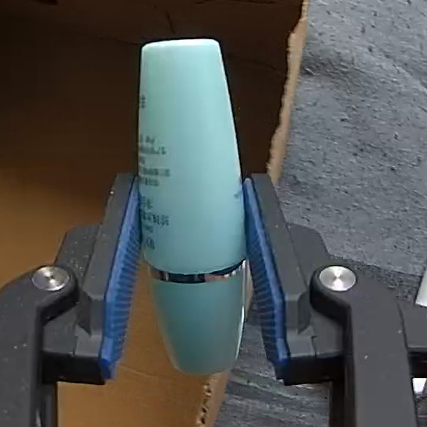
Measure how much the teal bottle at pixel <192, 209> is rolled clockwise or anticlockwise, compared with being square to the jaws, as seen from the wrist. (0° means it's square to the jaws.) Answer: 5 degrees anticlockwise
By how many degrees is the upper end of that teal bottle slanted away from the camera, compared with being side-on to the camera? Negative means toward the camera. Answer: -14
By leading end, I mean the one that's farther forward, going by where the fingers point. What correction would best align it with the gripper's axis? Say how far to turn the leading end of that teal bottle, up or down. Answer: turn it 70 degrees down
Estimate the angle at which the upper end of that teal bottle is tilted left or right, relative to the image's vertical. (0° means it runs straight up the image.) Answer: 4 degrees left
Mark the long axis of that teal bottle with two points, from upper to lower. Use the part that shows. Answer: <180, 39> and <205, 376>
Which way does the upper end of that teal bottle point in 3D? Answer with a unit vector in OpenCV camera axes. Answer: [-0.07, -0.97, -0.22]
